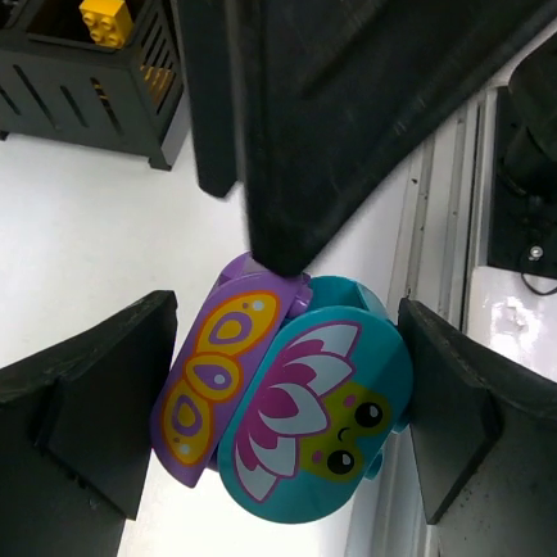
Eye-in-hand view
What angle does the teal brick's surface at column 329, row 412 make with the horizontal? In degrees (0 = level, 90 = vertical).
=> 31°
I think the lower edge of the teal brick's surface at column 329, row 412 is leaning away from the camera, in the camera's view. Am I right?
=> Yes
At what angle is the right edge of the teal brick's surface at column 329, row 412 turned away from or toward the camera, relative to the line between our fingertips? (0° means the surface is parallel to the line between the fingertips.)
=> 5° away
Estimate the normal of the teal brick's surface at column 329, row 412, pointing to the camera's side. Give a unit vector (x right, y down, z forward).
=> x=0.04, y=0.16, z=-0.99
